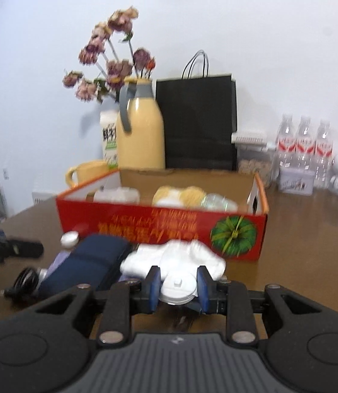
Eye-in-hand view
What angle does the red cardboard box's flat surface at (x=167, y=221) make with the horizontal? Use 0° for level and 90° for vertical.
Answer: 87°
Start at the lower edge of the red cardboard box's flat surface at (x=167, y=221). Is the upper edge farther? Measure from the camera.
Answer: no
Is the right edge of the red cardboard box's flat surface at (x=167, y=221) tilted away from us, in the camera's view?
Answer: no
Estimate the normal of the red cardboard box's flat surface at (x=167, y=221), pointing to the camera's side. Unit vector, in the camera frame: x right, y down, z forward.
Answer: x=-0.30, y=0.35, z=-0.89
